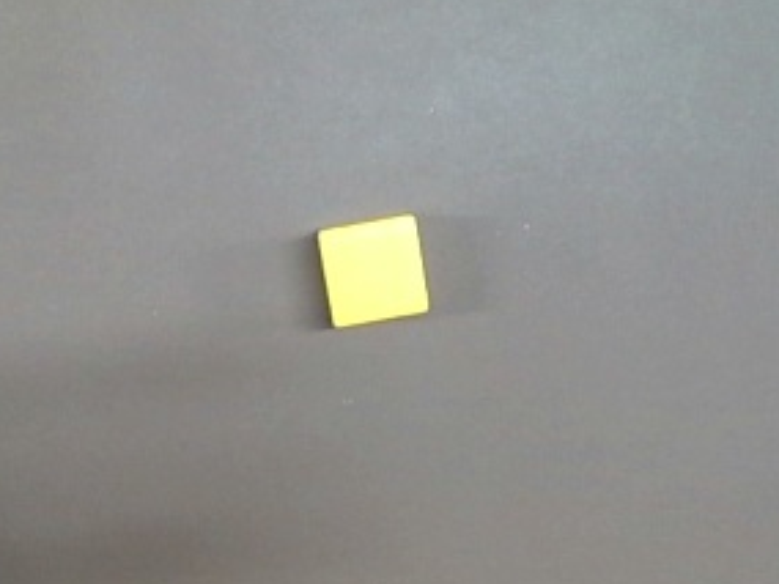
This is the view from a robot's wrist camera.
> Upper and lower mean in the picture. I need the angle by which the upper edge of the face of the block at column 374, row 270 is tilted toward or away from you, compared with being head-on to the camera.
2 degrees toward.
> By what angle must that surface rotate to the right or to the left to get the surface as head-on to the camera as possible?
Turn it 2 degrees left.
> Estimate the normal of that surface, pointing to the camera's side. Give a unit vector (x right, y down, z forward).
x=0.06, y=0.05, z=-1.00
